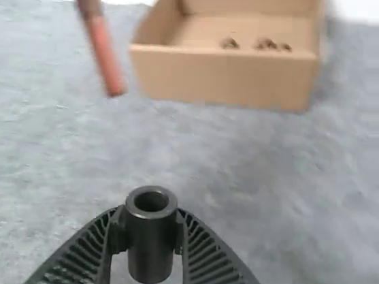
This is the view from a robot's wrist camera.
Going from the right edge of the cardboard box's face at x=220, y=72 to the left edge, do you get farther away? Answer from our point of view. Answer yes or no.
Yes
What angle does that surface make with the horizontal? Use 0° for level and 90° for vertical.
90°
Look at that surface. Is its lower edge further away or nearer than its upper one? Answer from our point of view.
Further away
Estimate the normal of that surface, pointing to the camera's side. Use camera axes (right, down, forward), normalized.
[-0.27, 0.75, -0.60]
